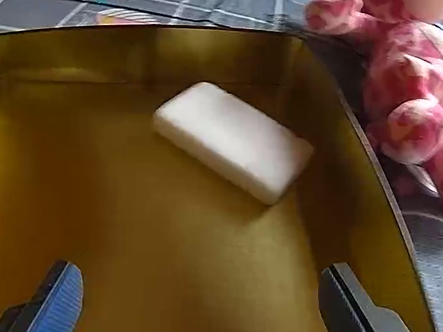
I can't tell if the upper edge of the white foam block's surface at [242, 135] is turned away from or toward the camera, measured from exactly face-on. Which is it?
away from the camera

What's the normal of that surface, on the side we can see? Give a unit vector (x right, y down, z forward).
[0.20, -0.57, -0.80]

